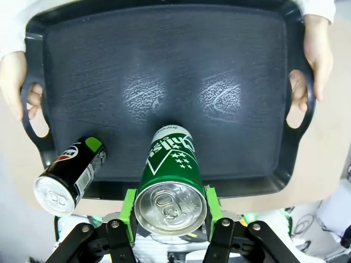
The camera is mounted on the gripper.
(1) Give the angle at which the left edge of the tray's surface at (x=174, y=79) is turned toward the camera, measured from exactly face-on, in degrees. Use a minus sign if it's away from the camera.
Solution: 0
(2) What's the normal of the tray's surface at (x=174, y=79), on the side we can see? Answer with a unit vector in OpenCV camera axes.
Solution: x=0.01, y=0.32, z=-0.95
